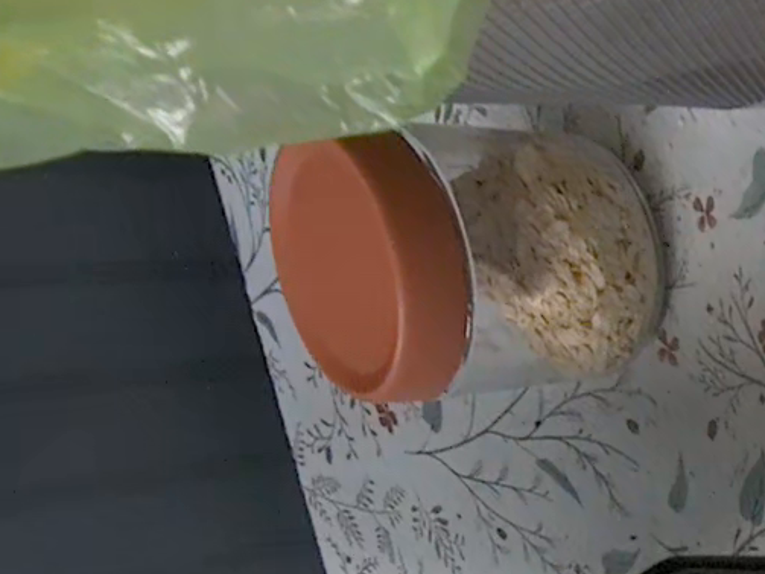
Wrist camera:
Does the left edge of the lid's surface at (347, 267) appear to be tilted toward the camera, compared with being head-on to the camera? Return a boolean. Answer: false
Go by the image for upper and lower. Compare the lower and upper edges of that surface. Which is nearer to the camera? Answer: upper
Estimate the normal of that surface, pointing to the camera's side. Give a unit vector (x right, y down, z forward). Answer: (-0.86, 0.16, -0.48)
